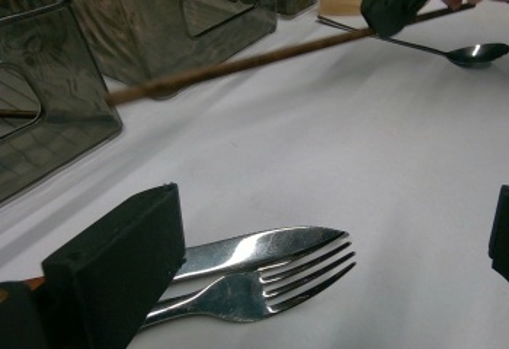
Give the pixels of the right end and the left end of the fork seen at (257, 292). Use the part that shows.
(358, 271) and (141, 316)
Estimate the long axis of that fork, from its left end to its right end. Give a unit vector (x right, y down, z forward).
x=0.99, y=-0.11, z=0.11
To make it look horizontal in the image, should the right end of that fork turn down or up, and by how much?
turn it 12 degrees down
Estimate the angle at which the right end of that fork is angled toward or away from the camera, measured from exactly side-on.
4 degrees away
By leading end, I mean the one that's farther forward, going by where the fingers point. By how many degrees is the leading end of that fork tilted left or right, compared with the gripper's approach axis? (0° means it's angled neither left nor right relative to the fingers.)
73 degrees right
